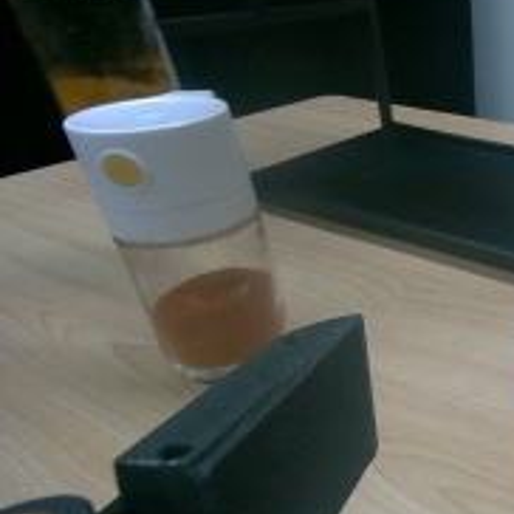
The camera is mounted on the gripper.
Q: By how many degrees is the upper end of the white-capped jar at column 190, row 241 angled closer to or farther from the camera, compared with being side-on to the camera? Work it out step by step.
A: Ends: upper column 139, row 95; lower column 237, row 372
Axis, lower to upper (right, down, forward): (-0.21, -0.85, -0.48)
Result: Closer by 27 deg.
